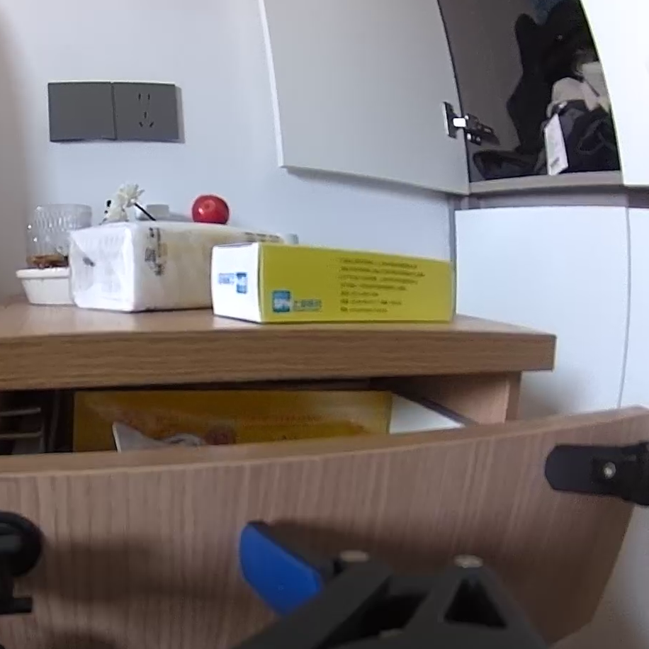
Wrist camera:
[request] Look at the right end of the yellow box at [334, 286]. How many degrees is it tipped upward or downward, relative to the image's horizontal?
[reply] 2 degrees down
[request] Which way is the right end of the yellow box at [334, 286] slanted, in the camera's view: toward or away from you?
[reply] away
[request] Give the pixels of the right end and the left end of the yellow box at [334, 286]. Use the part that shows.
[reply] [454, 294] and [211, 284]
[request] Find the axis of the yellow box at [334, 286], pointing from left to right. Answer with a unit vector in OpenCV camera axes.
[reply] (0.80, -0.02, 0.60)
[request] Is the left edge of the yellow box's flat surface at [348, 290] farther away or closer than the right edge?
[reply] closer
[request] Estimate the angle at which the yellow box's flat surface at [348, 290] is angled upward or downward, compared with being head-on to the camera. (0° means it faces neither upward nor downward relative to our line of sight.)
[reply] 2 degrees down
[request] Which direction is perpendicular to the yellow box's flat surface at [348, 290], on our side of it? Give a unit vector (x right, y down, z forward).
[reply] (0.62, 0.08, -0.78)
